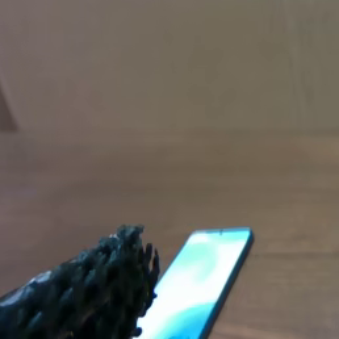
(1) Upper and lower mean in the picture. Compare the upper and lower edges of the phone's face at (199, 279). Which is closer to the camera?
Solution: Lower
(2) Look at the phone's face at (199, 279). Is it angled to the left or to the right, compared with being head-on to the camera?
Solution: Left
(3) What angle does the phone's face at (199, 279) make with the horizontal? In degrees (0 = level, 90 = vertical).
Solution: 1 deg
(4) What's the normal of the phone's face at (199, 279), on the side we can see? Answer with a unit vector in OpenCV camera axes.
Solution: x=-0.32, y=-0.86, z=-0.39
